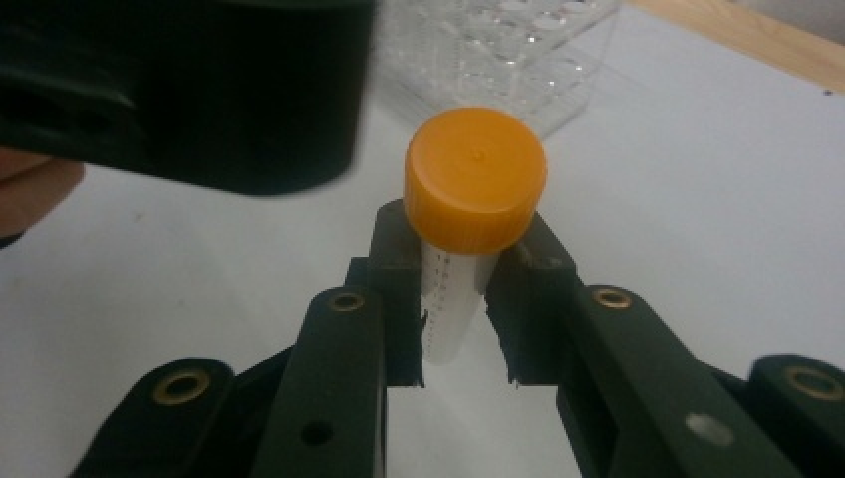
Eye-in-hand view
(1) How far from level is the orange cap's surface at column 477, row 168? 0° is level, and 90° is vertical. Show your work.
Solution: Normal (right, down, forward): (0.03, -0.42, -0.91)
Up: (-0.03, -0.54, -0.84)
Result: 9 deg
